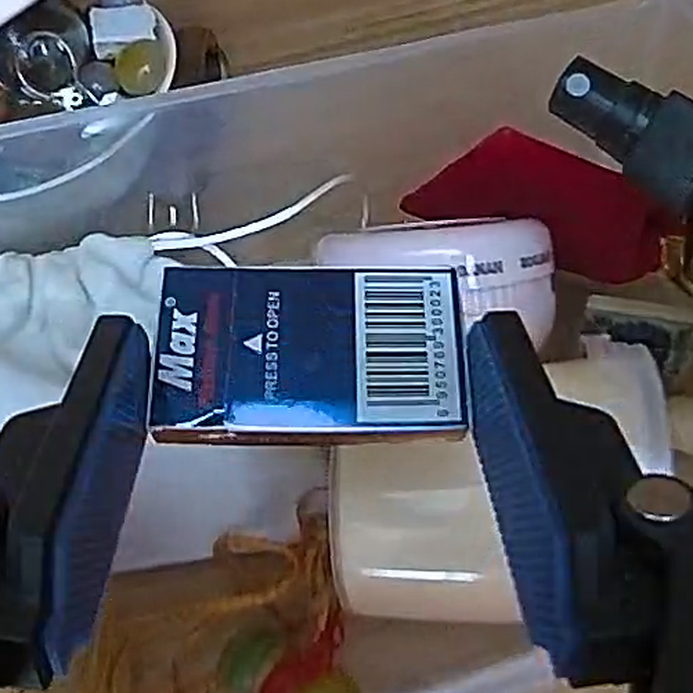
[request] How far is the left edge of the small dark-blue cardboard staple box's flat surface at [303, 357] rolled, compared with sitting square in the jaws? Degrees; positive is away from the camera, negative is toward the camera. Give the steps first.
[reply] Normal (right, down, forward): (0.05, -0.44, -0.90)
Line between the fingertips: (1.00, 0.00, 0.05)
Result: 0
